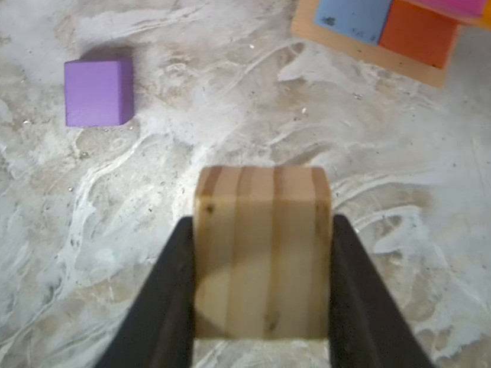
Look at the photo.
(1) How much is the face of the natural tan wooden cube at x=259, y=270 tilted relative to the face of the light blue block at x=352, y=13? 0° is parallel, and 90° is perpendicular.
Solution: 7 degrees
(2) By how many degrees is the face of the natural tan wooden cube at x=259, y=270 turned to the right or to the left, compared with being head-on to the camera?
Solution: 0 degrees
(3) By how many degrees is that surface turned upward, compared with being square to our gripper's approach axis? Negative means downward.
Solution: 25
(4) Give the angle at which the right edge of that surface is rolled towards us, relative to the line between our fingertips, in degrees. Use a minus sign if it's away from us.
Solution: 0
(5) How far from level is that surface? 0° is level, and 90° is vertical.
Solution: 5 degrees
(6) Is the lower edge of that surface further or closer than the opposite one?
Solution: Further
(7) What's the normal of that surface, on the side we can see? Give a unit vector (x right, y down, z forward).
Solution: (-0.03, 0.41, -0.91)
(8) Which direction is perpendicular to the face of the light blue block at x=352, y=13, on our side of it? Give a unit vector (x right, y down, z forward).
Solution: (-0.14, 0.39, -0.91)
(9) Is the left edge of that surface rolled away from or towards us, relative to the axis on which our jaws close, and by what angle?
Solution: 7 degrees away from us
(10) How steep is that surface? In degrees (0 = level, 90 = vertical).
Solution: 3 degrees
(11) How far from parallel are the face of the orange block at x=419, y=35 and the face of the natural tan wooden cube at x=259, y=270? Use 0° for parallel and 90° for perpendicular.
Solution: 5 degrees
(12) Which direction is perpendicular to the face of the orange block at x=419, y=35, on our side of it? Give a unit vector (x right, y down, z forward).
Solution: (-0.11, 0.38, -0.92)
